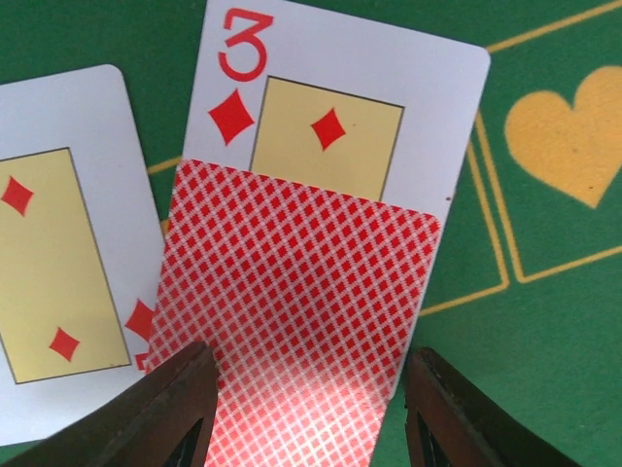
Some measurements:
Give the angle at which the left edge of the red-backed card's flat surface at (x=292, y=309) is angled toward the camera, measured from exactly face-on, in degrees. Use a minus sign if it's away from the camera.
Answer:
-4
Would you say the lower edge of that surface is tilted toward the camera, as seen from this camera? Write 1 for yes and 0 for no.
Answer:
0
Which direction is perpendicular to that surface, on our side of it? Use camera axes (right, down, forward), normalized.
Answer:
x=-0.01, y=0.17, z=-0.99
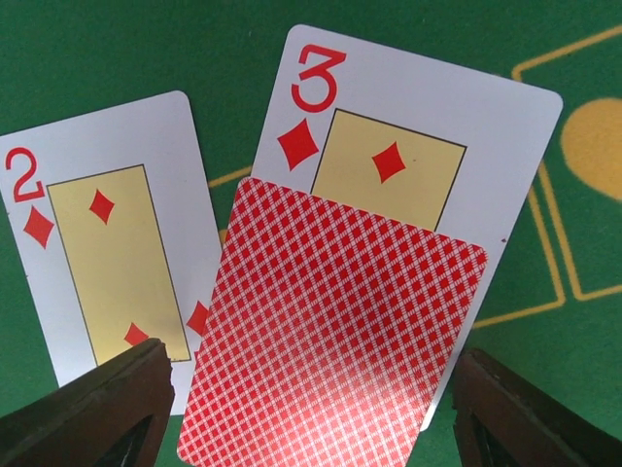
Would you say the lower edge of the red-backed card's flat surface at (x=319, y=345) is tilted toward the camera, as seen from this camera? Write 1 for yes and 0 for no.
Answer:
0
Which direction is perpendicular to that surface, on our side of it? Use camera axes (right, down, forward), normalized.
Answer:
x=-0.18, y=0.17, z=-0.97
